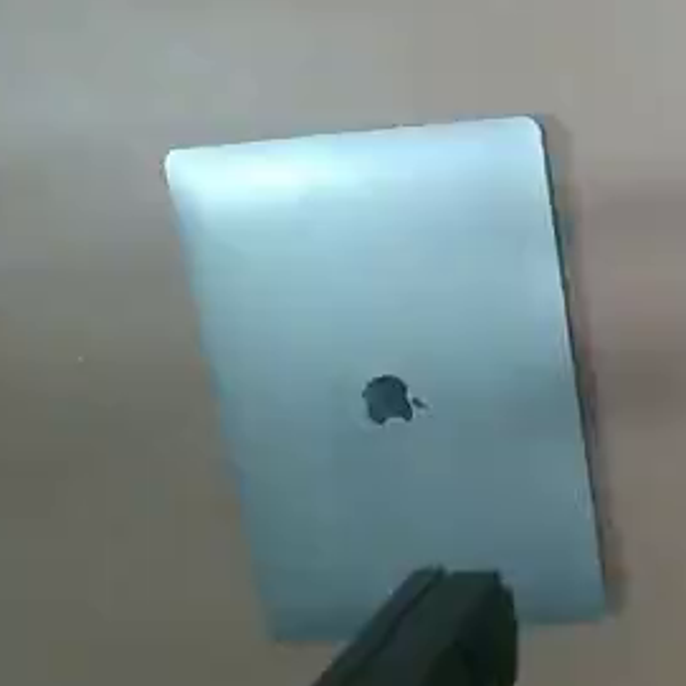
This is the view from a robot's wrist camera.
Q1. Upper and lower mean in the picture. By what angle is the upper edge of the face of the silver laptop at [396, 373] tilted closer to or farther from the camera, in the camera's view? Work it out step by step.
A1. Normal (right, down, forward): (-0.43, 0.24, -0.87)
Result: Closer by 17 degrees.

